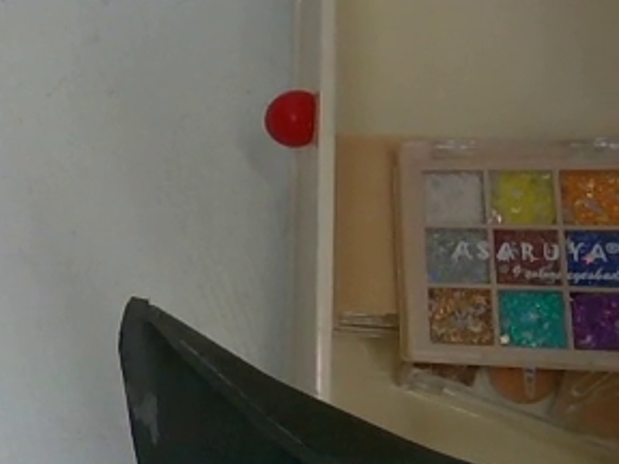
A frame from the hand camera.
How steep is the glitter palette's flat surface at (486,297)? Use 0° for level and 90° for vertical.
2°
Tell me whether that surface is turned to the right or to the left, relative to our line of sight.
right
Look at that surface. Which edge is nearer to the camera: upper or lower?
lower
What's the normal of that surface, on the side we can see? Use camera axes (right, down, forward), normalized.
[0.10, -0.23, -0.97]
